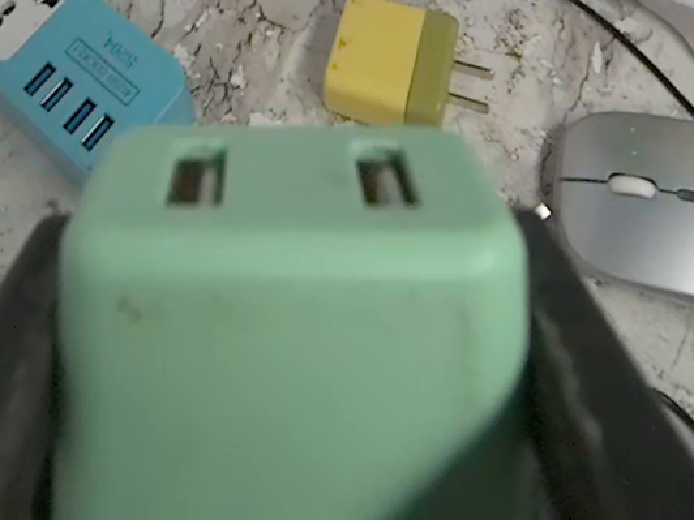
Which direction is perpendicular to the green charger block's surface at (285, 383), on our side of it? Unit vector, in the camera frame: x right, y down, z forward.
x=0.11, y=0.52, z=-0.85

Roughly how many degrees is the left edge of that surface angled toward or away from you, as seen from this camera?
Toward by 3°.

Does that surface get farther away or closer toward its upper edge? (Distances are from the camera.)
Closer.

